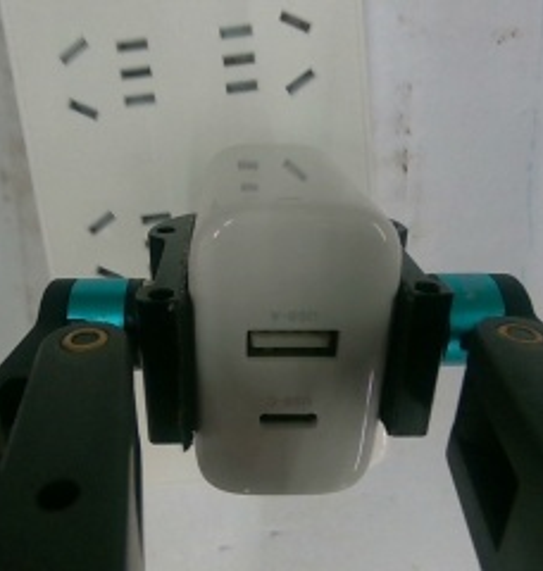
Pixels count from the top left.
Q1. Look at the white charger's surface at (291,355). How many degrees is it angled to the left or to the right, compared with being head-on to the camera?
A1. To the right by 6 degrees.

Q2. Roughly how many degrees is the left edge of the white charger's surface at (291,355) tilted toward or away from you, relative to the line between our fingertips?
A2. Away from me by 1 degree.

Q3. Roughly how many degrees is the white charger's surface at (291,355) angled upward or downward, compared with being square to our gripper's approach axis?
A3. Downward by 3 degrees.

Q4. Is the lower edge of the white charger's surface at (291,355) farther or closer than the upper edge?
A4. Farther.

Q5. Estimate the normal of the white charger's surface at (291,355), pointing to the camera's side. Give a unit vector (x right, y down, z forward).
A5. x=0.07, y=0.36, z=-0.93

